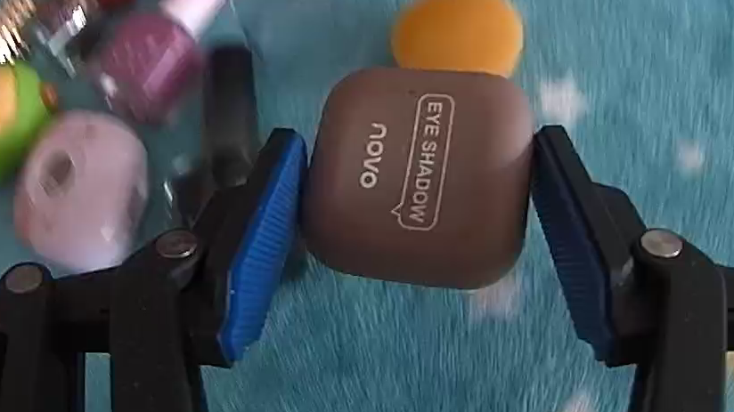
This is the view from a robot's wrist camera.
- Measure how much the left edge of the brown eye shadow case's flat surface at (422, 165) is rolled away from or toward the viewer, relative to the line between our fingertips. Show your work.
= Normal (right, down, forward): (-0.20, -0.24, -0.95)
Line between the fingertips: (1.00, 0.02, -0.08)
Result: away by 7°
